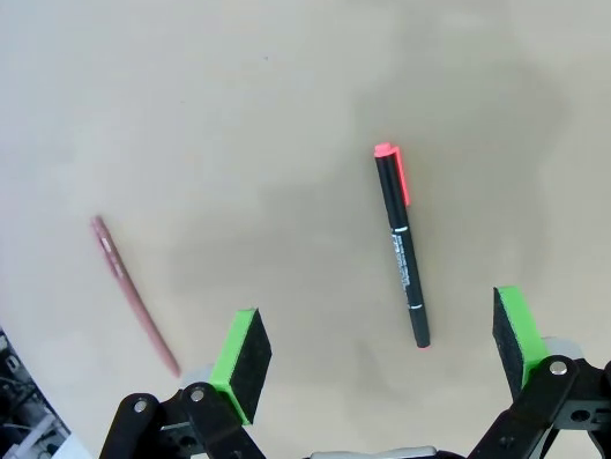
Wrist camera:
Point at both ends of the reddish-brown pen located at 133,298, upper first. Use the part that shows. 94,217 and 179,376
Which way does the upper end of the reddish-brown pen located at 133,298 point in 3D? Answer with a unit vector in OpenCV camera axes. x=-0.34, y=-0.89, z=-0.31
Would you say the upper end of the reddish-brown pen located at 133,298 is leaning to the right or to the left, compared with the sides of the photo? left
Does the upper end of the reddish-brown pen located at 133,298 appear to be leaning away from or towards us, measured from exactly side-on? towards
